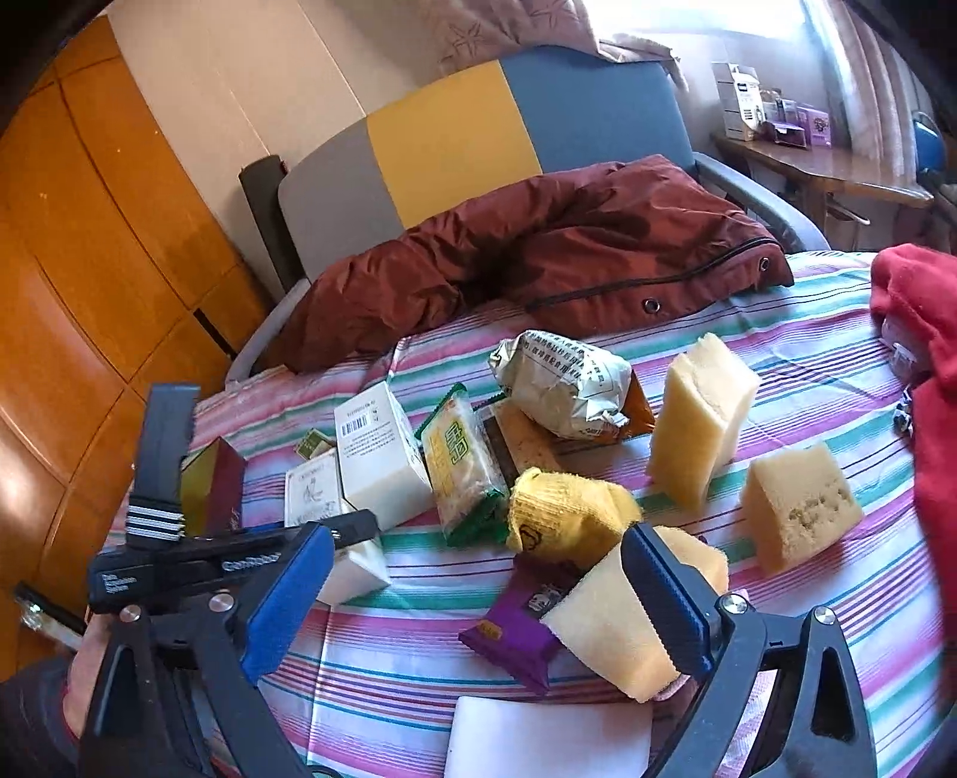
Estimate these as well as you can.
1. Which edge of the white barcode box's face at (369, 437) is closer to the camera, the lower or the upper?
The lower edge
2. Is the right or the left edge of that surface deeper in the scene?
The left edge
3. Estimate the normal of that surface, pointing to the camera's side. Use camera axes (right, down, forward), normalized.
(-0.26, -0.71, -0.65)
